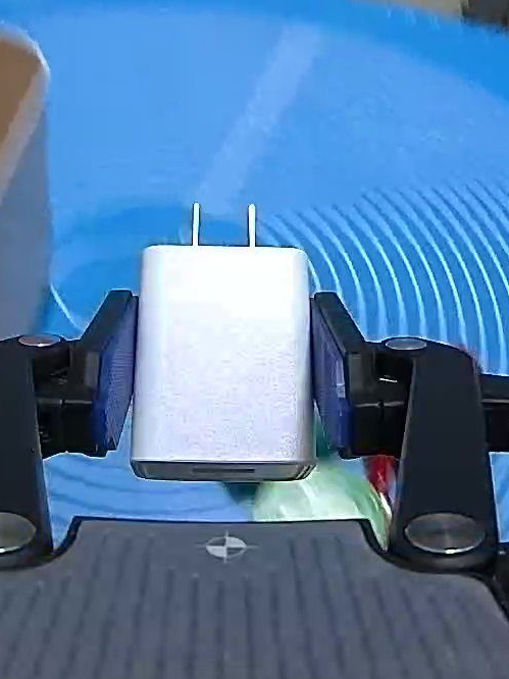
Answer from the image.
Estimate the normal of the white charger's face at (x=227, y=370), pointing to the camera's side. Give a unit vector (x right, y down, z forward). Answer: (0.01, -0.24, -0.97)
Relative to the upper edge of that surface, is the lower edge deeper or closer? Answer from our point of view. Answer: Closer.
